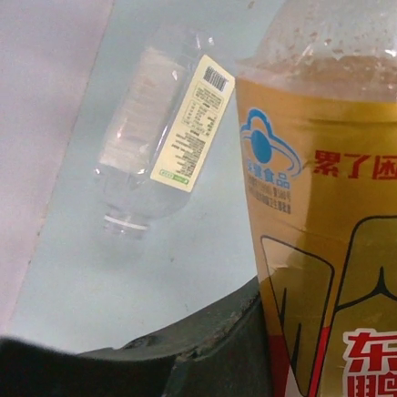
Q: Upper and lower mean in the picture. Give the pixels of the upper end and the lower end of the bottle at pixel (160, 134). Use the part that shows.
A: (198, 29) and (123, 238)
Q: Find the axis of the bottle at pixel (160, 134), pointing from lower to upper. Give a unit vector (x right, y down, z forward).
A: [0.31, -0.95, -0.08]
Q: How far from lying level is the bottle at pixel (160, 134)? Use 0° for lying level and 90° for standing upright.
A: 5 degrees.
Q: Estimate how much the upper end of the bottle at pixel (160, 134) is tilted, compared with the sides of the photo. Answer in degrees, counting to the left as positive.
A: -20
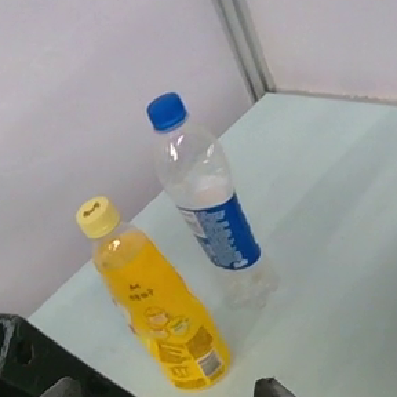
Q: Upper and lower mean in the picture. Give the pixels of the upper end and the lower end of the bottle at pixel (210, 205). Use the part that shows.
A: (156, 98) and (262, 306)
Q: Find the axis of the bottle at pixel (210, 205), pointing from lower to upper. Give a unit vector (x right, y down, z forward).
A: [-0.42, -0.79, -0.44]
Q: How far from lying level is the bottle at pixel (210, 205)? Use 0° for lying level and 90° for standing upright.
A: 84 degrees.
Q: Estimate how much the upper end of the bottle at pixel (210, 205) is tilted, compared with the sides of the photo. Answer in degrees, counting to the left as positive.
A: 27
